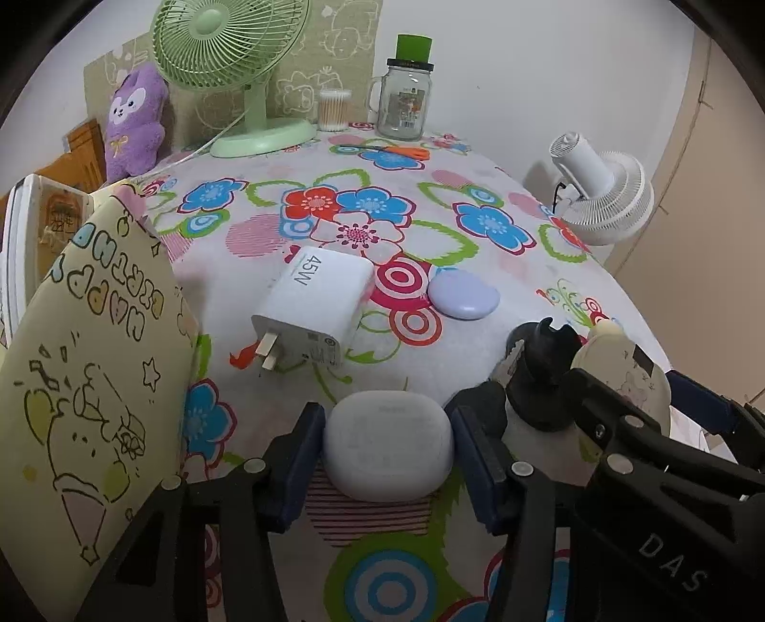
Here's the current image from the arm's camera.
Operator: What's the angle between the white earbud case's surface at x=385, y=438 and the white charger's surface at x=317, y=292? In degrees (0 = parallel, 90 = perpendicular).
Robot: 6 degrees.
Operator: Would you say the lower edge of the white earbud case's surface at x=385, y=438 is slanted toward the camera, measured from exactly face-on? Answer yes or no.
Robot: Yes.
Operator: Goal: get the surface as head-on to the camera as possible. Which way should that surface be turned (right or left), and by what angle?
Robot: Turn it left by 1 degree.
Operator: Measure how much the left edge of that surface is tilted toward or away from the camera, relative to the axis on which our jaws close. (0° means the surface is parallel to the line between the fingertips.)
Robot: 0 degrees.
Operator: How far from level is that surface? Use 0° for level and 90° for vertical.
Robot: 5 degrees.
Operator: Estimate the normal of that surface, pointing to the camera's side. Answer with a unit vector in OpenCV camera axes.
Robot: (0.01, -0.66, -0.75)
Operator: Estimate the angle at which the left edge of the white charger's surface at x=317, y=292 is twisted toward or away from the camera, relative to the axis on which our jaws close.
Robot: Toward by 6 degrees.
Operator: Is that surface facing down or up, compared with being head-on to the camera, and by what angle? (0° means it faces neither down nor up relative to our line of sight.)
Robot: Up by 44 degrees.
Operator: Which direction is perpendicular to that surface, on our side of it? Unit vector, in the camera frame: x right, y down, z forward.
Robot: (0.11, -0.65, -0.75)
